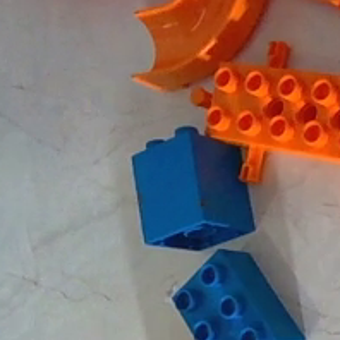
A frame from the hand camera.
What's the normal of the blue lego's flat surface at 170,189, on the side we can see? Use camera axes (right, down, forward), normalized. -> [-0.69, -0.19, -0.70]
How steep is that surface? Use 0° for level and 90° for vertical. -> 1 deg
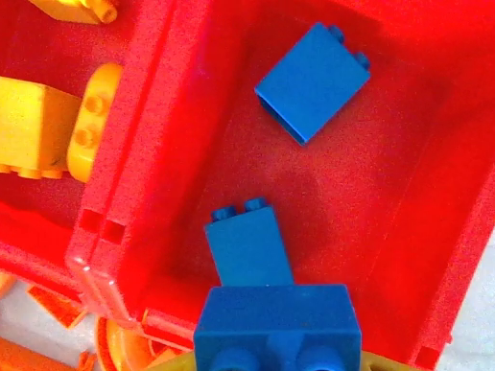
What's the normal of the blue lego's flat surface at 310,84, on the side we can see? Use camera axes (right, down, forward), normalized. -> [-0.10, -0.01, -0.99]
